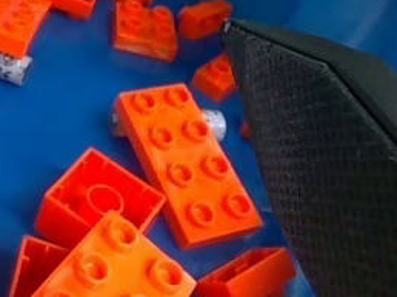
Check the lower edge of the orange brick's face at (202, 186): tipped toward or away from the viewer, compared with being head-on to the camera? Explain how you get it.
Normal (right, down, forward): (0.37, -0.51, -0.78)
Result: Toward
